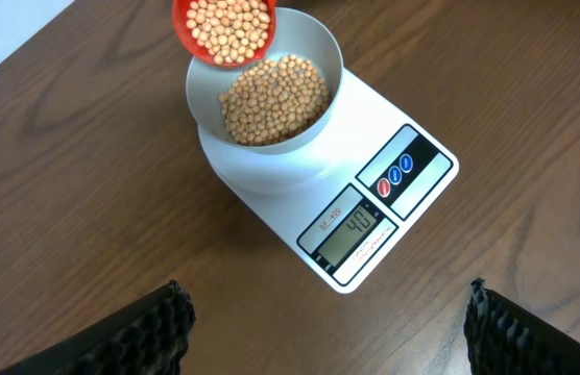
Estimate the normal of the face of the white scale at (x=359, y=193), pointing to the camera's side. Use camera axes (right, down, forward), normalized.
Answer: [-0.12, -0.19, -0.97]
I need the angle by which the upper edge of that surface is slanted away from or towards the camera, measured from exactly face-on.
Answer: 10° away
